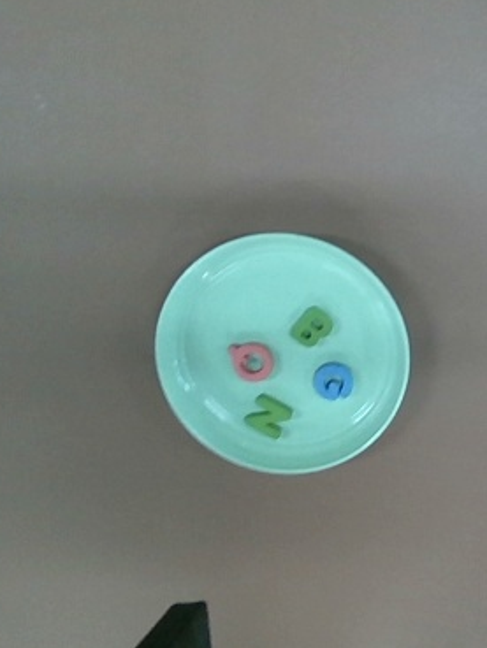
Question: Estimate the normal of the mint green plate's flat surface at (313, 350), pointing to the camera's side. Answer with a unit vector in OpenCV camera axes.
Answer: (-0.23, 0.21, -0.95)

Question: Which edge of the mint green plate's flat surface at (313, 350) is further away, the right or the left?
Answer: the left edge

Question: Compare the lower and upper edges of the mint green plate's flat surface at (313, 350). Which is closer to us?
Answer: the upper edge

